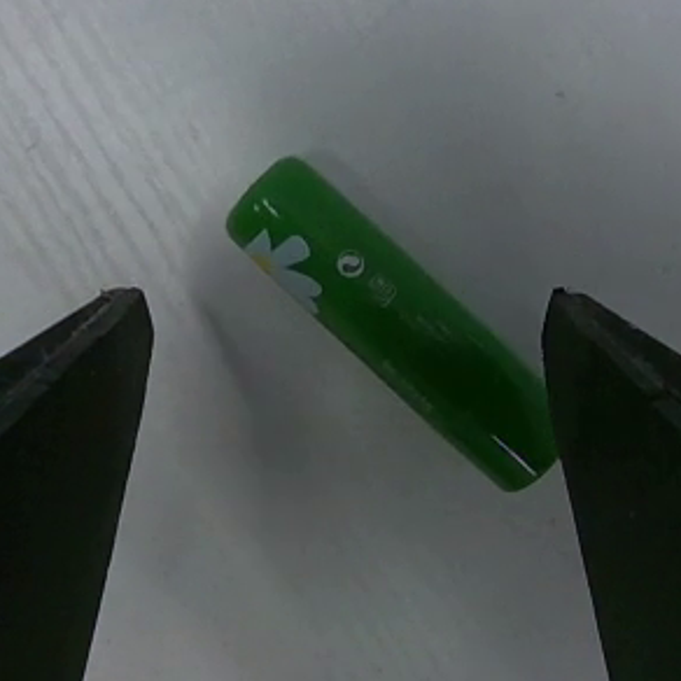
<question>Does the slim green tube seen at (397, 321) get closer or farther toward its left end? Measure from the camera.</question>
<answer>Closer.</answer>
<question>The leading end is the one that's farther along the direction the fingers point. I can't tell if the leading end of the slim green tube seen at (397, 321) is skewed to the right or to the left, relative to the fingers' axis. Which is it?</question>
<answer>To the left.</answer>
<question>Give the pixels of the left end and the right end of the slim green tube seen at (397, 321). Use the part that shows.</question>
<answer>(255, 183) and (548, 468)</answer>
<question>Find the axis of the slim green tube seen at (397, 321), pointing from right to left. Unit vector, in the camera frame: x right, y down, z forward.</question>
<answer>x=-0.71, y=-0.67, z=-0.21</answer>
